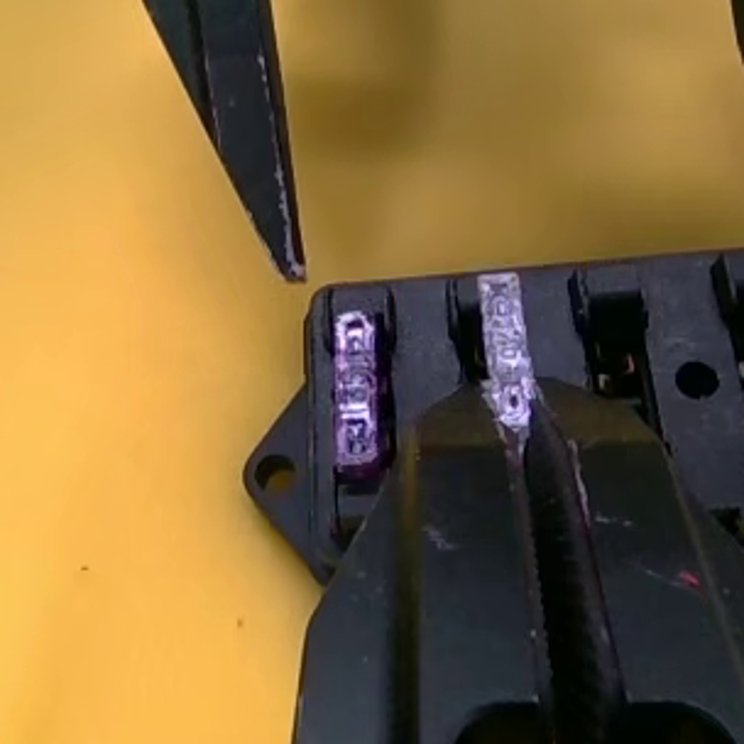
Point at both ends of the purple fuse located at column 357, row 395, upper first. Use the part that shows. column 354, row 311 and column 360, row 480
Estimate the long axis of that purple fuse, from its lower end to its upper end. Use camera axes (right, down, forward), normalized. [-0.04, -0.88, 0.47]
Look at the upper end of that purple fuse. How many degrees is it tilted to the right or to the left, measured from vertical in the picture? 2° left
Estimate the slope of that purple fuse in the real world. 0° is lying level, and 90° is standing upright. 4°
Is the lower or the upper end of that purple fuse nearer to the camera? Lower
